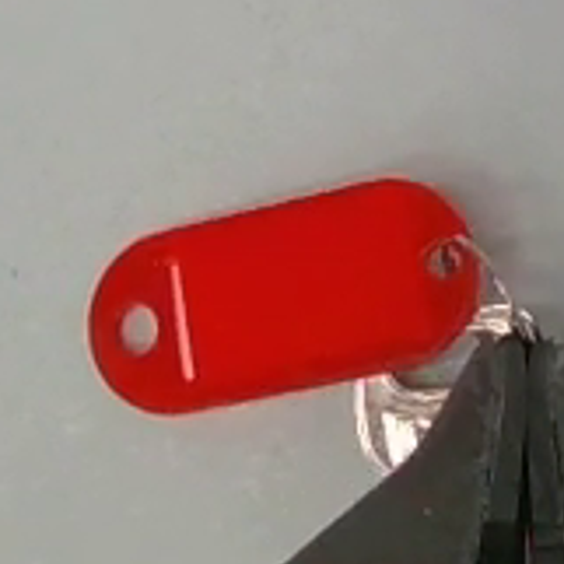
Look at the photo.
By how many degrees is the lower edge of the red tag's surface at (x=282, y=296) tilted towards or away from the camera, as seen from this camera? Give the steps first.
Normal (right, down, forward): [-0.27, -0.11, -0.96]
Result: 6° towards.

